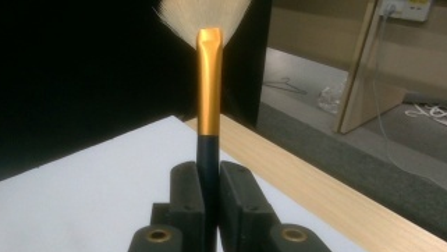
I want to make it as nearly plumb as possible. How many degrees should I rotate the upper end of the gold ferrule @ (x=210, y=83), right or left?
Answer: 0°.
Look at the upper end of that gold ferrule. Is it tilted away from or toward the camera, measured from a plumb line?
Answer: Away from the camera.
